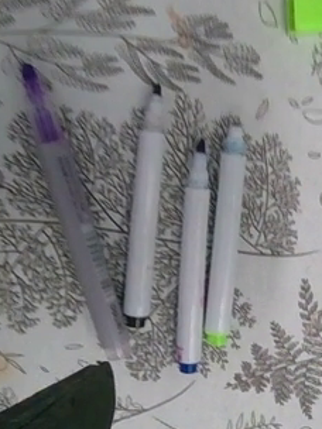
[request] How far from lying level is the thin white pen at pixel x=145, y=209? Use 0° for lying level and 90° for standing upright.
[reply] 1°
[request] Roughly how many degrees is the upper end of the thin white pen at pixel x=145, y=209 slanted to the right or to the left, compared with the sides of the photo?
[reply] Right by 5°
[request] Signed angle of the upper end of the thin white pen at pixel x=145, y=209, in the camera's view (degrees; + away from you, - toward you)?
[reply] -7
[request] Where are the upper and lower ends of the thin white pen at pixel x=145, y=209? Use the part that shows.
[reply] x=157, y=85 and x=134, y=327
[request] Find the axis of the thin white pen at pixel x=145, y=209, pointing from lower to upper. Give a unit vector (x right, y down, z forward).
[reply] (0.11, -0.99, -0.13)
